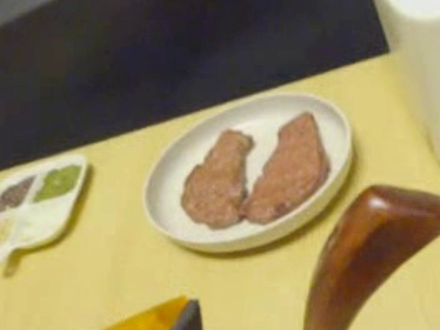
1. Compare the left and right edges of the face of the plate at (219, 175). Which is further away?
the left edge
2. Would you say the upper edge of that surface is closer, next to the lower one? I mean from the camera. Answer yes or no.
no
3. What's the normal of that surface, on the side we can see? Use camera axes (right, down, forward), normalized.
[-0.43, -0.71, -0.56]
